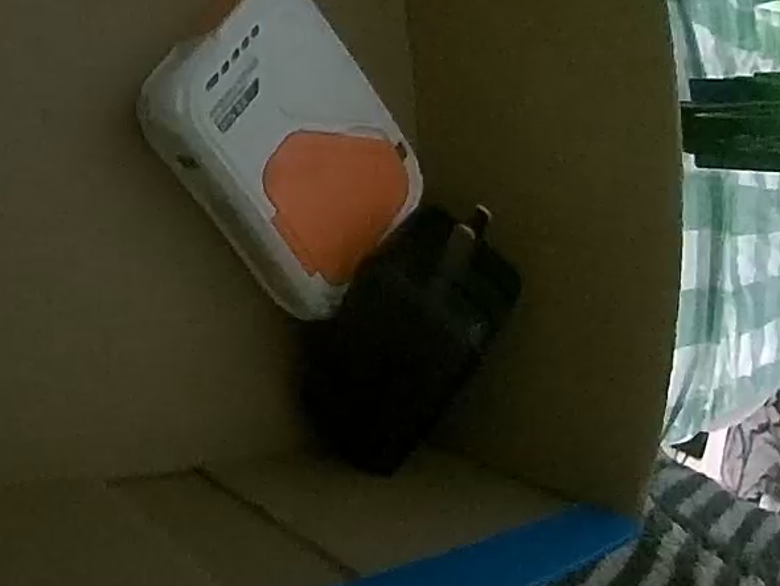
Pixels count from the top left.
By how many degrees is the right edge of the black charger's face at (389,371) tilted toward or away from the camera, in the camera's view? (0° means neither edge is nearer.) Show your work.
Normal (right, down, forward): x=-0.39, y=0.32, z=-0.86
Result: 26° toward the camera.

